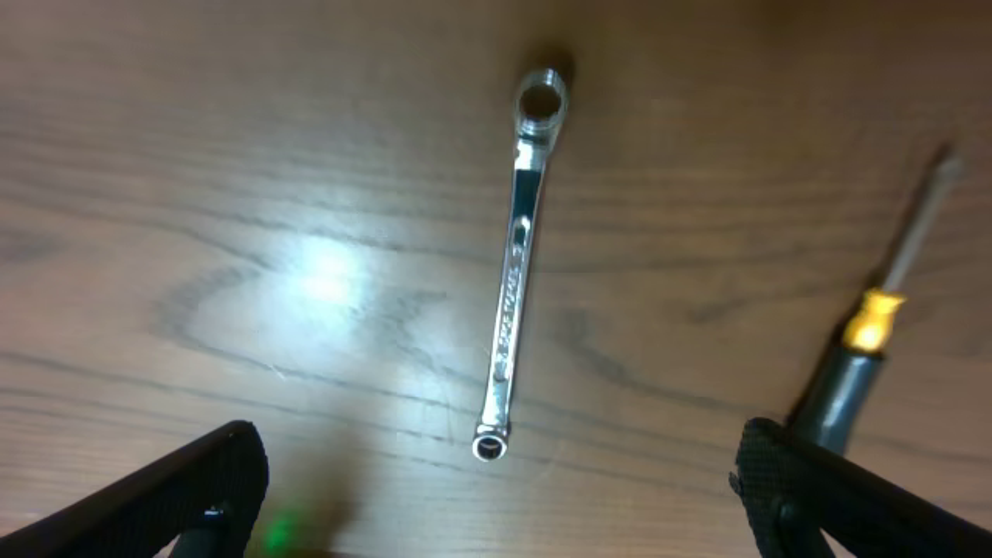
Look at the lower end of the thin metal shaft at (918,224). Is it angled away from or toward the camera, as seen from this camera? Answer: Away.
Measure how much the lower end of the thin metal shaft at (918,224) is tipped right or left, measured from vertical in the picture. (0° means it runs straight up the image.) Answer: 26° left.
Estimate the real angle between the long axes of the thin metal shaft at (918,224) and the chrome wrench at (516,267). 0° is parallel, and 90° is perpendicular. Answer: 4°.
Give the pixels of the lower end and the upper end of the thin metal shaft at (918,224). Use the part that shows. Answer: (886,291) and (953,151)
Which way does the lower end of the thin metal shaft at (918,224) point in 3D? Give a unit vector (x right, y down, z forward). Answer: x=-0.12, y=0.91, z=0.40
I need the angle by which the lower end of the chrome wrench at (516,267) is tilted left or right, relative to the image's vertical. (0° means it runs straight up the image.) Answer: 8° left.
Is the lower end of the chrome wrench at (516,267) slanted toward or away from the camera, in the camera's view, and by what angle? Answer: 30° away.
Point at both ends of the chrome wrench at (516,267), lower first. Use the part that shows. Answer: (489,461) and (543,69)
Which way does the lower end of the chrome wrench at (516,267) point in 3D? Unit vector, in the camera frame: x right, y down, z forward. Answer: x=-0.11, y=0.88, z=0.45
